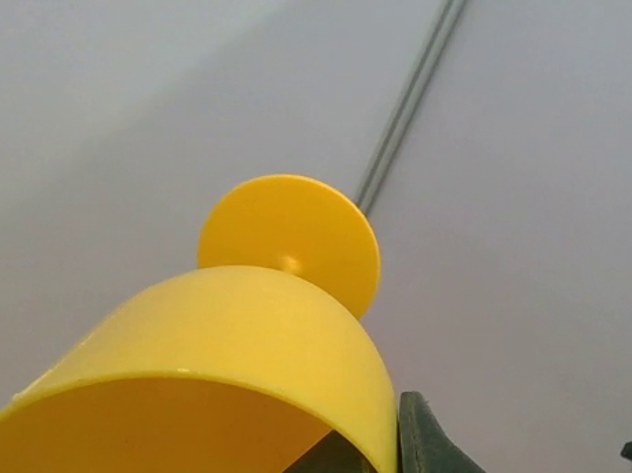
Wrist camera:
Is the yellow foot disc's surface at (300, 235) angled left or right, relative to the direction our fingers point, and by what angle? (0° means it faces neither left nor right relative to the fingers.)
Right by 3°
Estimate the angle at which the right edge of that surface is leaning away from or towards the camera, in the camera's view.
Towards by 7°
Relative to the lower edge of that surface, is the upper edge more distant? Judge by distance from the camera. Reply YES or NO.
NO
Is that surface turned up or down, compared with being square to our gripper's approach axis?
Up
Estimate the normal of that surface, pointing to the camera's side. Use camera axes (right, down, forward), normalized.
(-0.10, 0.18, -0.98)
